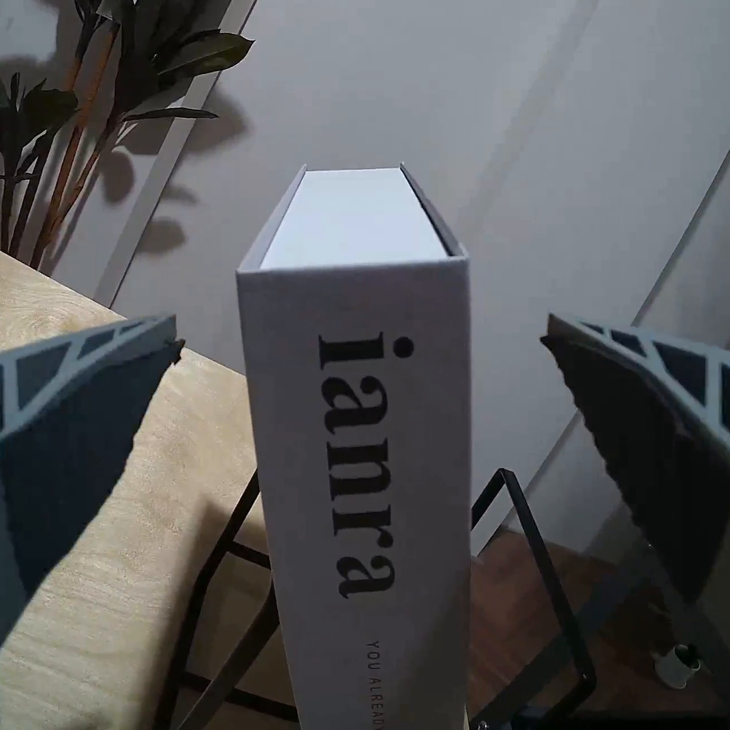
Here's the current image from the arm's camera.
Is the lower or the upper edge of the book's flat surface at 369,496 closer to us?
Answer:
upper
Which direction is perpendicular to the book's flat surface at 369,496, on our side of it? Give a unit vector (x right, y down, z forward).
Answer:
(0.01, 0.48, -0.88)
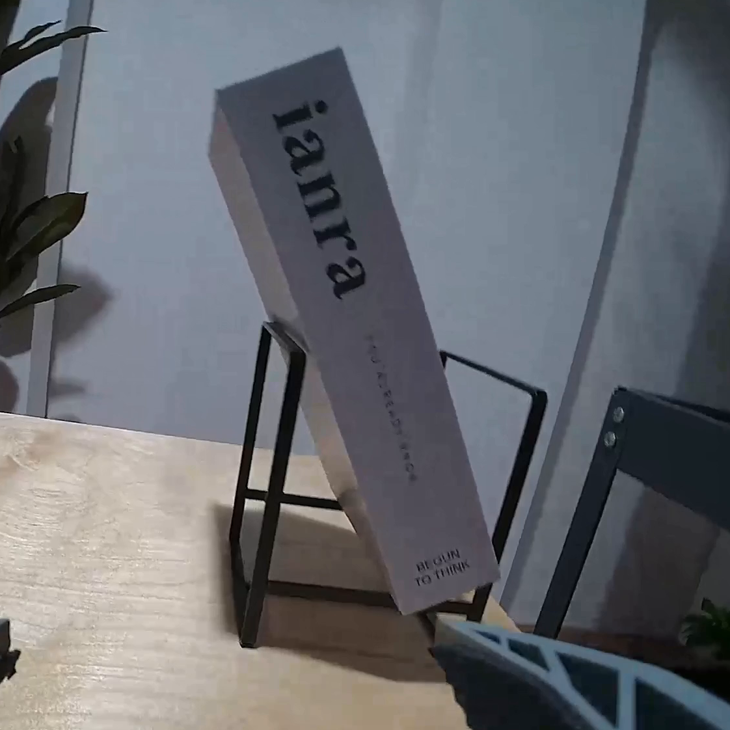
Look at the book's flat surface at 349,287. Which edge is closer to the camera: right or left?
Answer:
left
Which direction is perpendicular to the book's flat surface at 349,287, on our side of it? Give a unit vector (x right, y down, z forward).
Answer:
(0.23, 0.17, -0.96)
